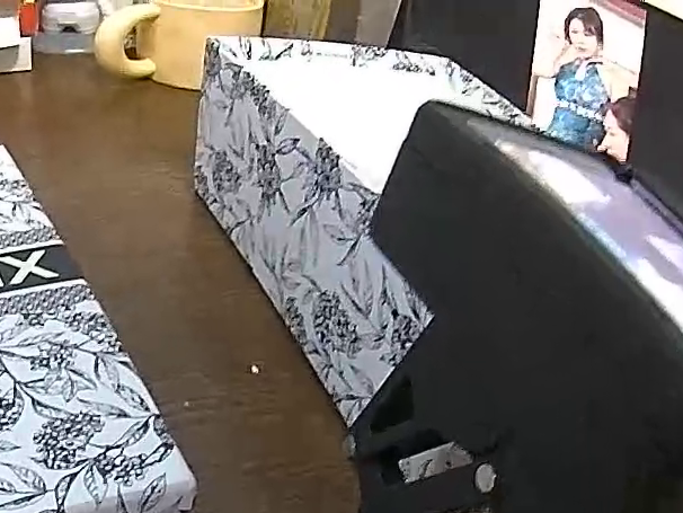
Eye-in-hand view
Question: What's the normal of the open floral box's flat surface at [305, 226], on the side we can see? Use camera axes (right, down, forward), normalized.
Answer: [-0.89, 0.04, -0.46]

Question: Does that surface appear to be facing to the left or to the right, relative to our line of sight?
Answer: to the left

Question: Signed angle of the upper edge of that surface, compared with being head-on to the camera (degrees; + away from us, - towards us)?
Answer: -5

